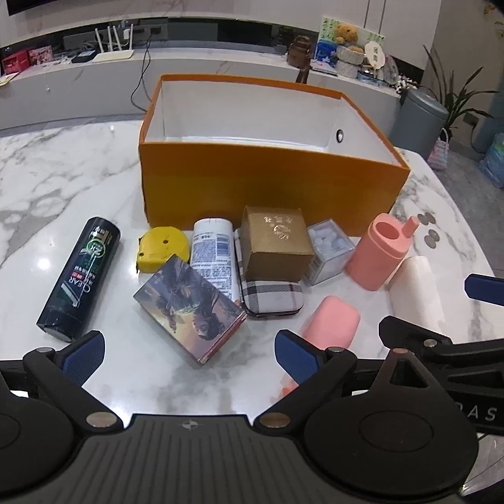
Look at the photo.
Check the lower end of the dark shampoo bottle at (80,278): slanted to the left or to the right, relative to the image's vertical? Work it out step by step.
Ends: lower (56,338); upper (107,220)
Result: to the left
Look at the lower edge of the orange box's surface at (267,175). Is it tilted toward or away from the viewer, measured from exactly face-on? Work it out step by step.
Normal (right, down, forward): [0.07, 0.78, -0.62]
Result: away from the viewer
